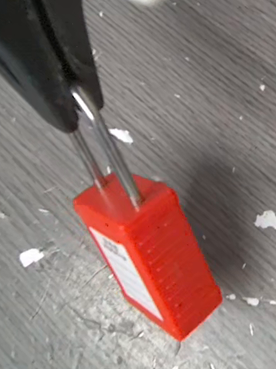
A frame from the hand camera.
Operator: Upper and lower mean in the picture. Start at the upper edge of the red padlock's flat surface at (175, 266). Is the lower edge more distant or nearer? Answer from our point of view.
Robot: More distant.
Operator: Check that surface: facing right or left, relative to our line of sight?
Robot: Right.
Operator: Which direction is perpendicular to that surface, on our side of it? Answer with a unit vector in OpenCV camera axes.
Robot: (0.43, 0.21, -0.88)
